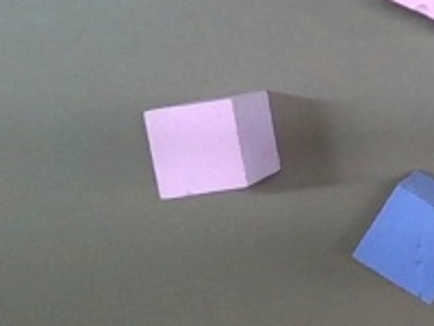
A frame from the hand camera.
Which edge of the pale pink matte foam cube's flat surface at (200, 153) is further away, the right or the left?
left
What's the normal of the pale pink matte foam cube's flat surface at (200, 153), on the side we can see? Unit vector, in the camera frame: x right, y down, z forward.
[-0.40, 0.16, -0.90]
